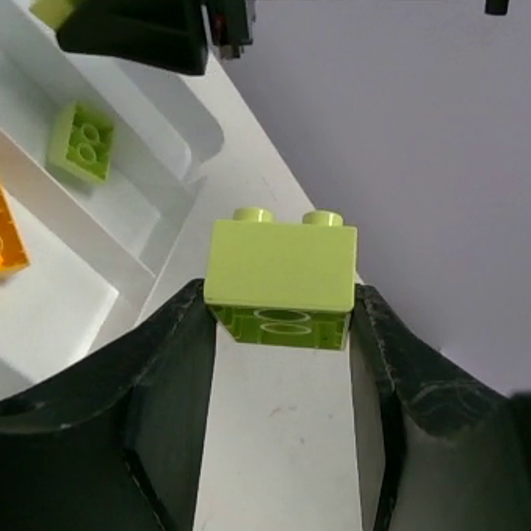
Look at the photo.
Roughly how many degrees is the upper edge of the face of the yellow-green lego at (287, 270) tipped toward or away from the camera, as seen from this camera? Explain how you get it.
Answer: Normal (right, down, forward): (-0.10, -0.30, -0.95)
Result: away by 17°
